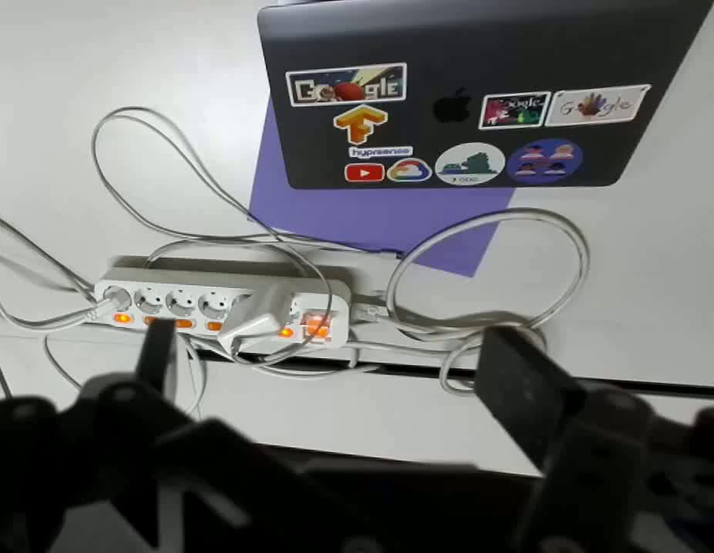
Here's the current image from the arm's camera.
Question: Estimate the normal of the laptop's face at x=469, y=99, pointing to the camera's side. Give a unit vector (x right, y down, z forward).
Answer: [-0.06, 0.84, -0.54]

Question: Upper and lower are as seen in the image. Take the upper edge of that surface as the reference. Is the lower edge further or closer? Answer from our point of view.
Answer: Further

